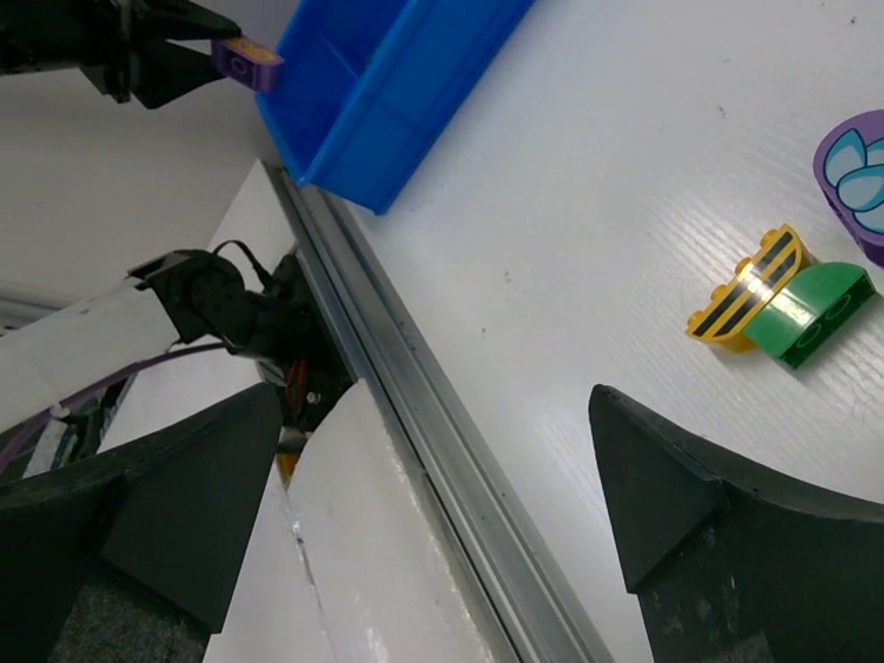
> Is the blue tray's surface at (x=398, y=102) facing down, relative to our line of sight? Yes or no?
Yes.
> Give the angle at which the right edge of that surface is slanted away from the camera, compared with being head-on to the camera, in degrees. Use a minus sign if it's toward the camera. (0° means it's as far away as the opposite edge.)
26
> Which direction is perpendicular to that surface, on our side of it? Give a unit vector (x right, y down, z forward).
[0.46, 0.69, -0.56]
